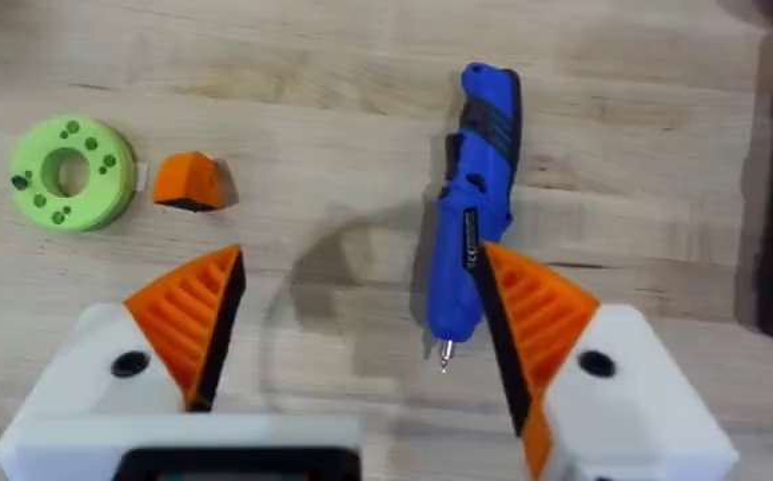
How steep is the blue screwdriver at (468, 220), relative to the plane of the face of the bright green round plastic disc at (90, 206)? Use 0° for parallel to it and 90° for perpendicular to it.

2°

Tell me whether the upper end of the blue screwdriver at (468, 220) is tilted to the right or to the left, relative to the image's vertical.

to the right

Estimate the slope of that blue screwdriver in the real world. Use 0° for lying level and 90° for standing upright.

2°

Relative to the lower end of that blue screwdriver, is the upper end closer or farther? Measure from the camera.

farther

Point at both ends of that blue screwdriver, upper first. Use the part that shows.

(500, 65) and (438, 369)

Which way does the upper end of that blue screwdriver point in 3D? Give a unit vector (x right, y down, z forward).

[0.21, -0.98, 0.07]

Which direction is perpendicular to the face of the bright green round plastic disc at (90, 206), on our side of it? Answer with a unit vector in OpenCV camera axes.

[0.05, -0.02, -1.00]

